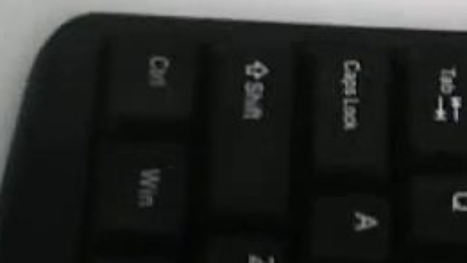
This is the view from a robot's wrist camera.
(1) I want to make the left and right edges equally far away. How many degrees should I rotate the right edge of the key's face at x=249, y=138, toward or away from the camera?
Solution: Turn it away from the camera by 2 degrees.
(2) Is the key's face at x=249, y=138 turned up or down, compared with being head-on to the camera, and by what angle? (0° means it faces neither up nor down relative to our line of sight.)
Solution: Up by 28 degrees.
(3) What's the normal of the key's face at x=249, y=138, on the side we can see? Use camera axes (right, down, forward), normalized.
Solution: x=-0.04, y=-0.47, z=-0.88
